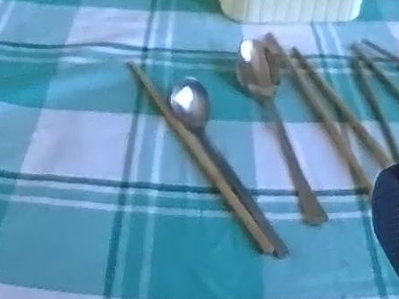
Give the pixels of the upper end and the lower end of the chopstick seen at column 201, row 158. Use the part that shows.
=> column 128, row 61 and column 274, row 255
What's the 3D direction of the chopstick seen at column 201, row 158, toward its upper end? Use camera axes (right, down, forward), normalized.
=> (-0.48, -0.64, 0.60)
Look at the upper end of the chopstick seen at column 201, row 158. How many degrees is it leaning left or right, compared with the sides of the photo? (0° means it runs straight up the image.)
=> Left by 37°
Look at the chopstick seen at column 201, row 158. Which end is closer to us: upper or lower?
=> Lower
